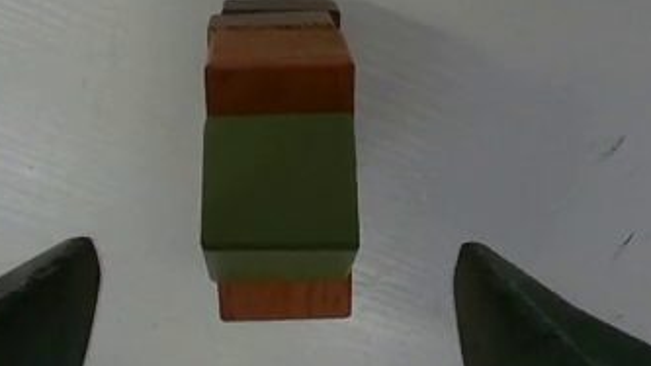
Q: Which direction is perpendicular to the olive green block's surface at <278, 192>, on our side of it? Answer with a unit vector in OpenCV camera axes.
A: x=0.06, y=-0.28, z=-0.96
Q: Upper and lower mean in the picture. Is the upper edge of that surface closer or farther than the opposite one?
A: Farther.
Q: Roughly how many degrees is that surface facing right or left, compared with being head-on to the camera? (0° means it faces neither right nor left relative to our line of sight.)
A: 0°.
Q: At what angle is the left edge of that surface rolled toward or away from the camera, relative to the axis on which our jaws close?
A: Toward by 2°.
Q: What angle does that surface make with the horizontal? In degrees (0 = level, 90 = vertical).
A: 41°.
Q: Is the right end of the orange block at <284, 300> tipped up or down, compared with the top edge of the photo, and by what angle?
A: Up by 2°.
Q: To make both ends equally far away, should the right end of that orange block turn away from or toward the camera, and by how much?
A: Turn it toward the camera by 5°.
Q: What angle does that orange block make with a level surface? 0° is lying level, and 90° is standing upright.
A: 2°.
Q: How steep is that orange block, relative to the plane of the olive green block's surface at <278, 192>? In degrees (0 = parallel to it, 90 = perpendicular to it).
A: 4°.
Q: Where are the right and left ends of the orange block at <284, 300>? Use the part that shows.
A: <351, 298> and <218, 302>
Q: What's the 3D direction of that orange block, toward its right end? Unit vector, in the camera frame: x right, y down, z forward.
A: x=0.99, y=-0.01, z=0.13
